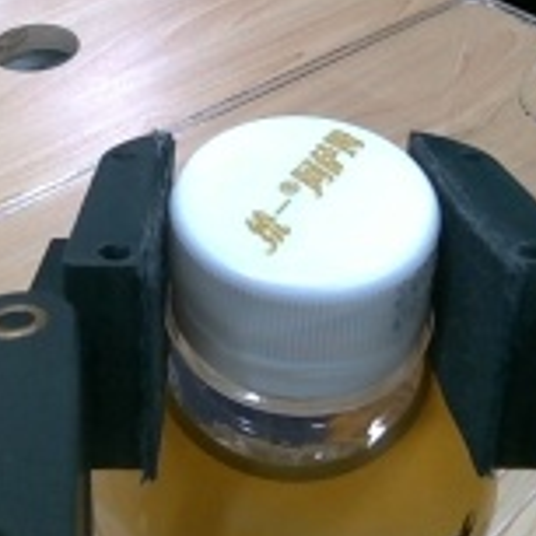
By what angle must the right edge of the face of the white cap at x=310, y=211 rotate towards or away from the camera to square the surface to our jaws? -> 0°.
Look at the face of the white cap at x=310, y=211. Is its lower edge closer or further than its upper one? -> Closer.
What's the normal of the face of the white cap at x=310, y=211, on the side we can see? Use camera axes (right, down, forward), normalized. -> [0.05, -0.66, -0.75]
